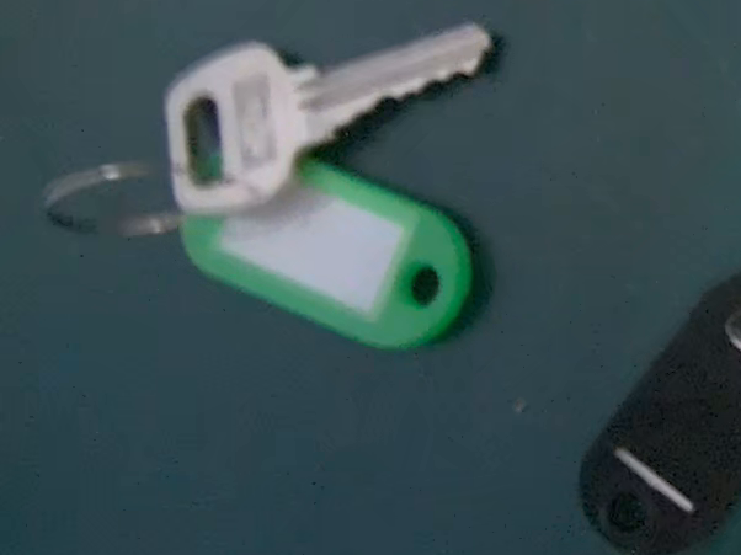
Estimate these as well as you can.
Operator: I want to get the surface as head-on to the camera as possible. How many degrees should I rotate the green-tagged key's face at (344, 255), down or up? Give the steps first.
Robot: Normal (right, down, forward): [-0.70, 0.01, -0.71]
Result: turn it down by 1 degree
